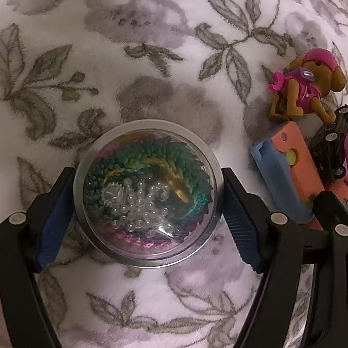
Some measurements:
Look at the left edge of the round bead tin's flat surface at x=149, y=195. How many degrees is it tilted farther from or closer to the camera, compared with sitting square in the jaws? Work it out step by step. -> Normal (right, down, forward): (0.19, 0.00, -0.98)
Line between the fingertips: (0.99, -0.01, 0.13)
Result: Closer by 3 degrees.
